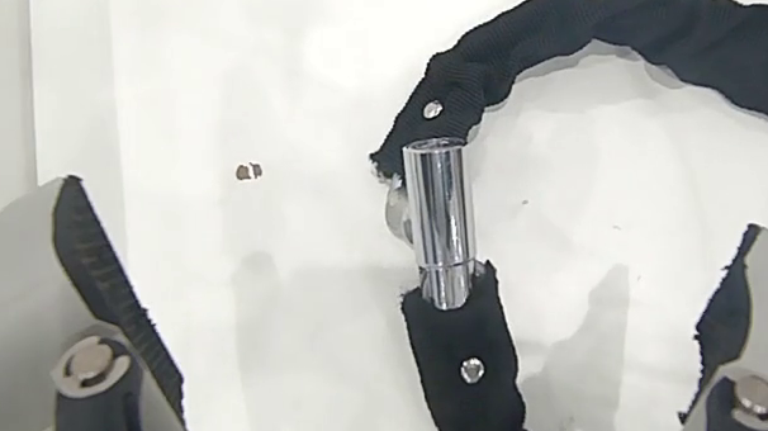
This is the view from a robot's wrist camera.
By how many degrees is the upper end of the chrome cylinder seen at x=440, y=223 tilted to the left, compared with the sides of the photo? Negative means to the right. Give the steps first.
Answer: Ends: upper x=431, y=139; lower x=448, y=309
Result: 6
